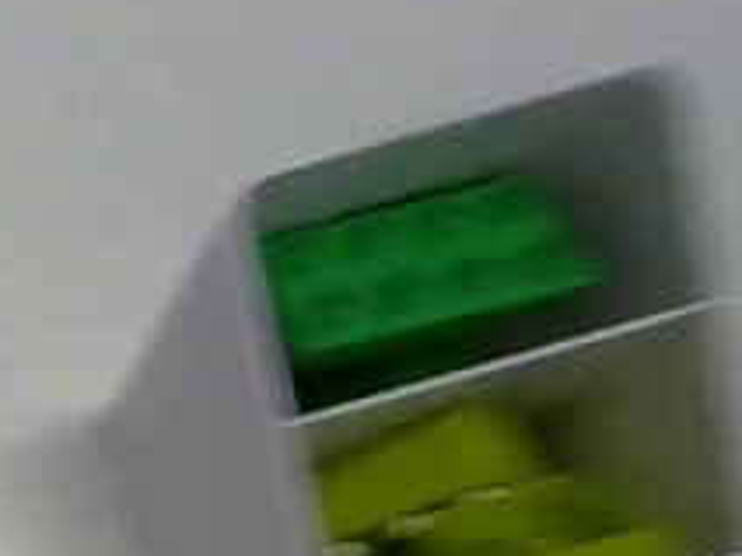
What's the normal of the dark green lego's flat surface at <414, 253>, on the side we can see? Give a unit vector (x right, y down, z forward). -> [0.33, -0.53, -0.78]
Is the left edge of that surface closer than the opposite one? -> Yep.
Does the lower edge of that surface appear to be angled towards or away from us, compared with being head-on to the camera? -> Towards.
